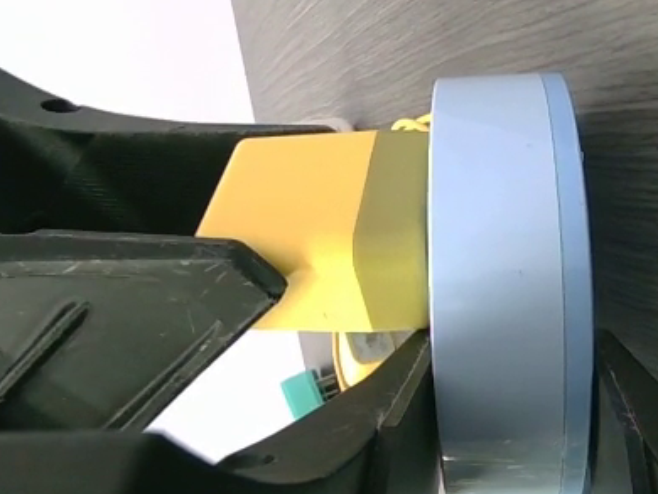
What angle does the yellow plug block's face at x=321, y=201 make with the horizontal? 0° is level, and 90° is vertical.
76°

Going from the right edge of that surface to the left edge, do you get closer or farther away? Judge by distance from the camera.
Farther away

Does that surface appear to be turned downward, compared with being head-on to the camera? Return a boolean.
False

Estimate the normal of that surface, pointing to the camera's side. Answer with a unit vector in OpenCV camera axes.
x=-0.25, y=-0.64, z=-0.72

